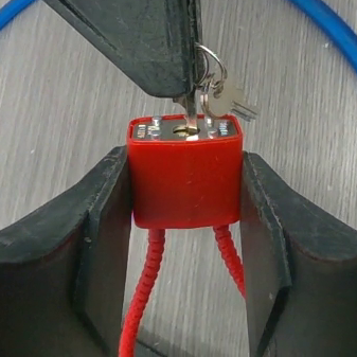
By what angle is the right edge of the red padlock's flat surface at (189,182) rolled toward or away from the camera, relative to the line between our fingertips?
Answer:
away from the camera by 3°
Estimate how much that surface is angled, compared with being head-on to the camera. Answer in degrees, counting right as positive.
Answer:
3
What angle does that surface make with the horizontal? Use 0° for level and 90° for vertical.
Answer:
48°
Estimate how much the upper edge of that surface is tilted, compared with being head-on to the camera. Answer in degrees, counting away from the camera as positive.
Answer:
-30
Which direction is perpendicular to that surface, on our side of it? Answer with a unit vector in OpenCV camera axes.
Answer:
x=0.02, y=0.49, z=-0.87
